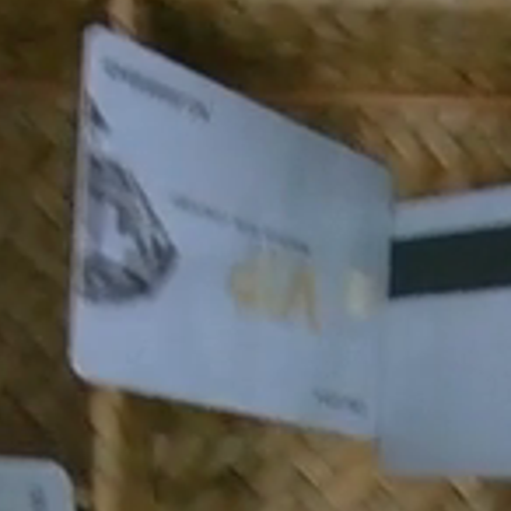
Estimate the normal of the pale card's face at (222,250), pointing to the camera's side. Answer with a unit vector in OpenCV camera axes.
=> [0.78, -0.06, -0.62]
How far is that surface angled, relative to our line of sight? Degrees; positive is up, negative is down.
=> 6
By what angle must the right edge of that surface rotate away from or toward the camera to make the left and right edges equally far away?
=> Turn it 51 deg toward the camera.
